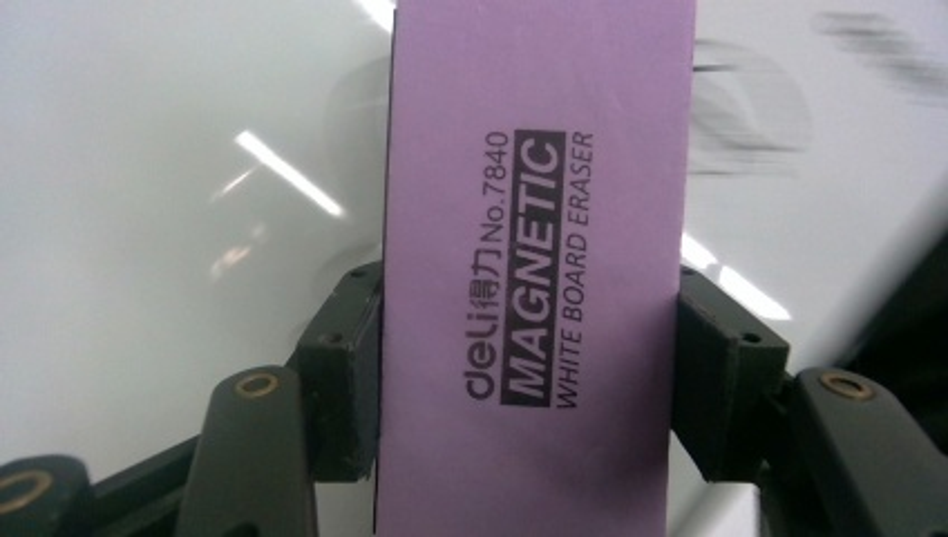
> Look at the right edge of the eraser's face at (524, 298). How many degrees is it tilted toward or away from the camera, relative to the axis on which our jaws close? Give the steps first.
Normal (right, down, forward): x=-0.03, y=0.09, z=-1.00
Line between the fingertips: x=1.00, y=0.01, z=0.01
Result: Toward the camera by 2°.
